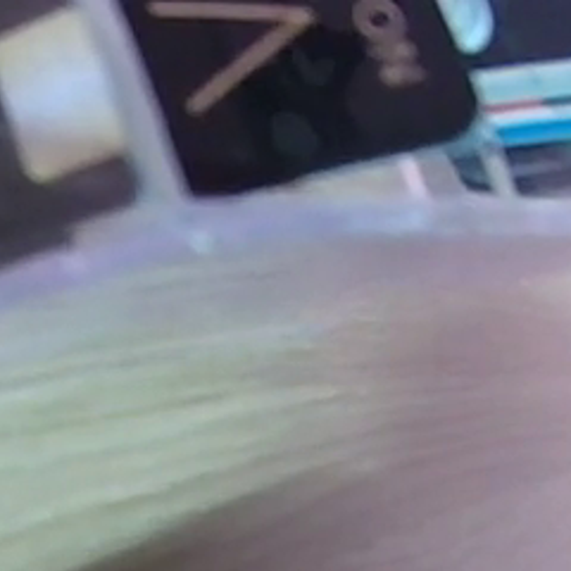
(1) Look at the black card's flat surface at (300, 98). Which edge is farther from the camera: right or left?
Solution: left
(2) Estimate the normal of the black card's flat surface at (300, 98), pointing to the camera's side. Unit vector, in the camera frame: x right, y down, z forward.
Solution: [-0.23, -0.05, -0.97]
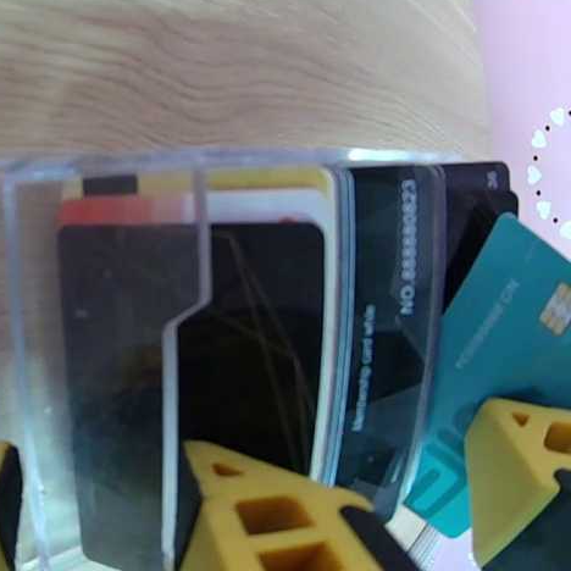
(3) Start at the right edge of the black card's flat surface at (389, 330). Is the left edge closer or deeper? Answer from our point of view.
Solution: closer
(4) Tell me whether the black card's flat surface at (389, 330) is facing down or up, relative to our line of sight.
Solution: down
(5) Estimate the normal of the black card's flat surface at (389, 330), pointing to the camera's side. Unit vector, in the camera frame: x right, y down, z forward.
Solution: [0.23, 0.18, -0.96]
